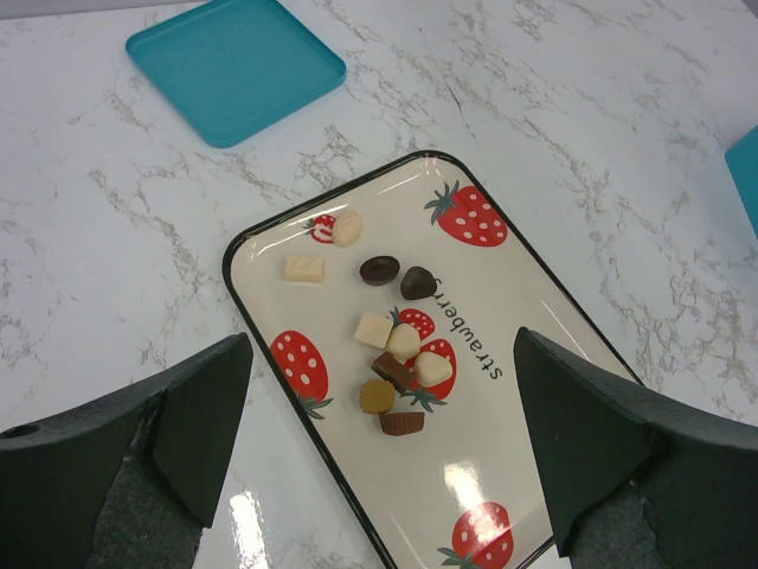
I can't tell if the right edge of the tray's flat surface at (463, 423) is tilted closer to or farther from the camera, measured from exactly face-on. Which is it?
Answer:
Farther
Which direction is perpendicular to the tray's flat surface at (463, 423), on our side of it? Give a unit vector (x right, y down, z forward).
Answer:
[0.11, -0.40, -0.91]
